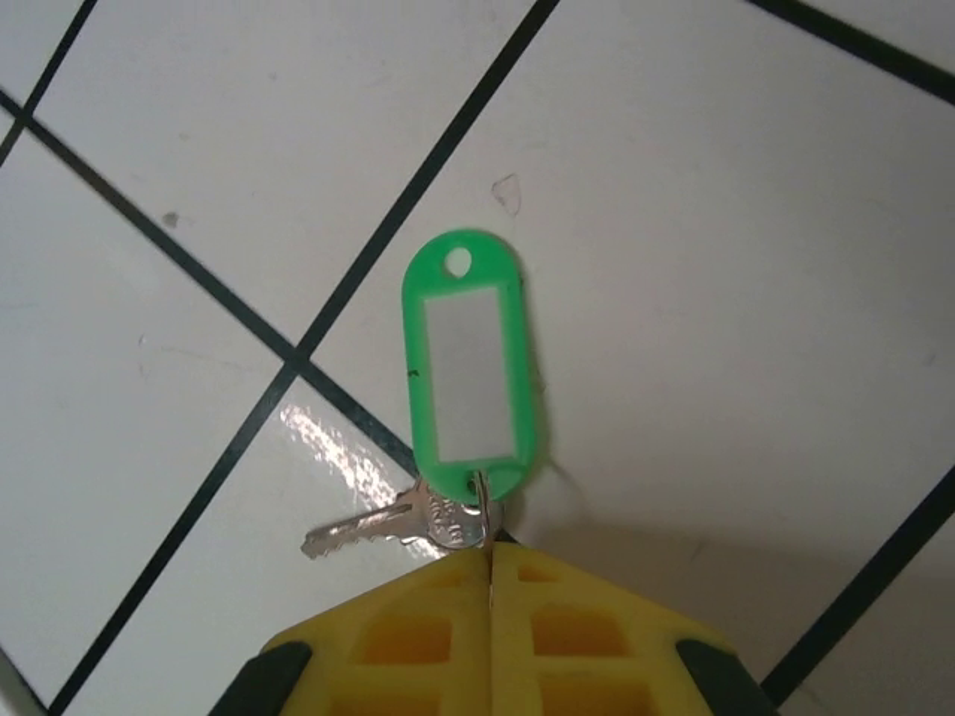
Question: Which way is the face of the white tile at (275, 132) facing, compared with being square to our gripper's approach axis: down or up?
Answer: up

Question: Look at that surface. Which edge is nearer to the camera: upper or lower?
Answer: lower

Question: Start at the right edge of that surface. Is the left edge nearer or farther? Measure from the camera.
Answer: farther

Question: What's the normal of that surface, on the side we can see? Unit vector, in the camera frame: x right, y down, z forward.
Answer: [-0.28, -0.07, -0.96]

